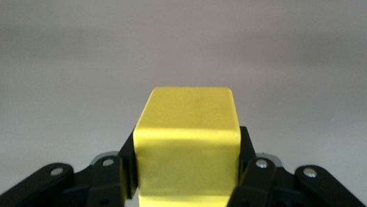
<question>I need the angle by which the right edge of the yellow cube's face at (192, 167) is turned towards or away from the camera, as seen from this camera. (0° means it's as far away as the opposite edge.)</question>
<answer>3 degrees towards</answer>
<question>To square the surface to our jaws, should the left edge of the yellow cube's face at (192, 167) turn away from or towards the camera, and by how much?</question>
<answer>0 degrees</answer>
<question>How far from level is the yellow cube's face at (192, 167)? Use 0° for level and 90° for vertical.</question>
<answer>12 degrees</answer>
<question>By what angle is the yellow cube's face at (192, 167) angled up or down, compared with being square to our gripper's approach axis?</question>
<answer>6 degrees down</answer>
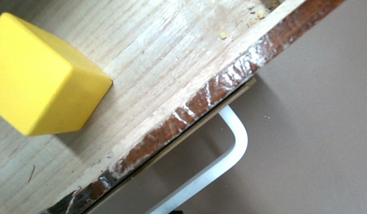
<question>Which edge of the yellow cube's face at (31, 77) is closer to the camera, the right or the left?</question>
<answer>right</answer>
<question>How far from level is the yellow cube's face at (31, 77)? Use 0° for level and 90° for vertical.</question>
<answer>3 degrees</answer>
